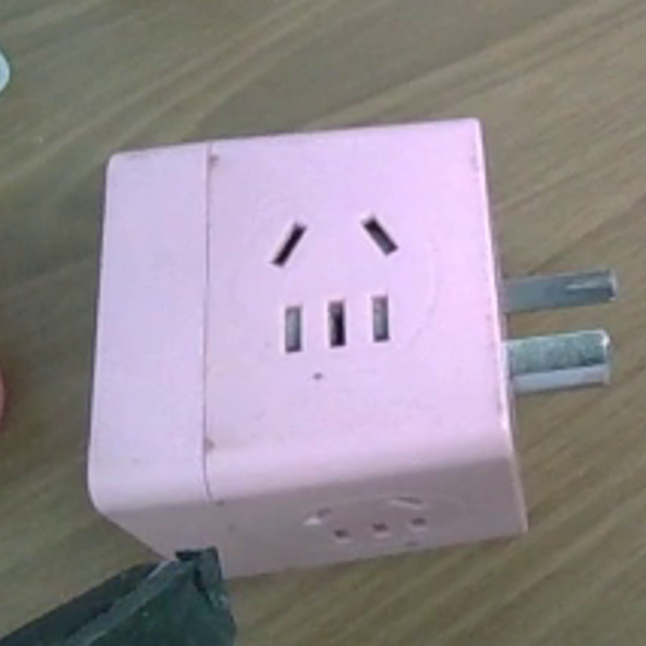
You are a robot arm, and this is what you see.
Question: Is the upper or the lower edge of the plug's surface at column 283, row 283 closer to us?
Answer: the lower edge

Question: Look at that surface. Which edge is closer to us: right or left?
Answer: the right edge

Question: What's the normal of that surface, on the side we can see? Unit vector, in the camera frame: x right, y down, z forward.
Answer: (-0.20, -0.37, -0.91)

